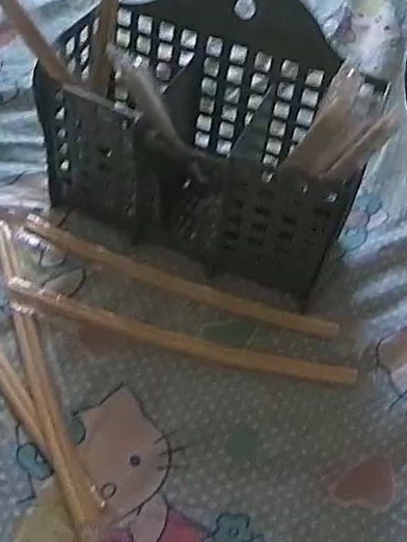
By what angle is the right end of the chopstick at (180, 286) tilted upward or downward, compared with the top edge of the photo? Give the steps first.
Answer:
Ends: right (340, 333); left (25, 222)
Result: 19 deg down
